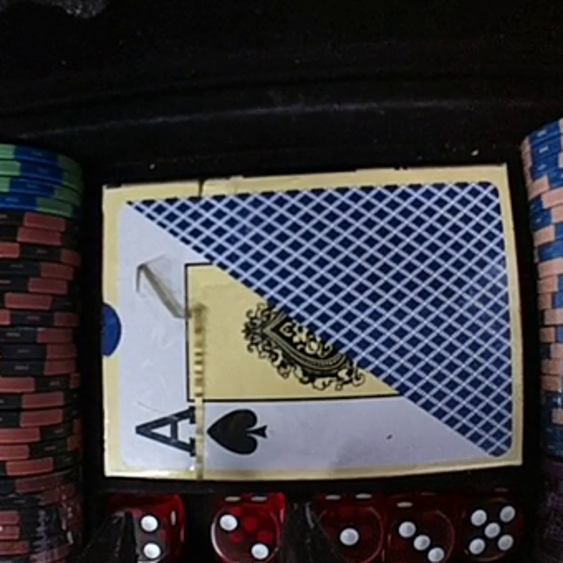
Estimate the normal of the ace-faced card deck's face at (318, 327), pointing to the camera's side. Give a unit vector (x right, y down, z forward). x=-0.05, y=-0.09, z=-0.99
